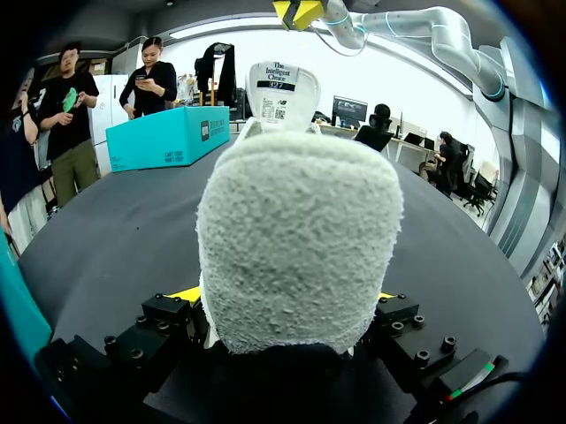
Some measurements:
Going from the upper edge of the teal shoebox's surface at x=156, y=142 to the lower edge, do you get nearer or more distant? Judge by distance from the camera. More distant
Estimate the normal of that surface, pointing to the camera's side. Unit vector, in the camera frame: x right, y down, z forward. (-0.01, 0.52, -0.86)
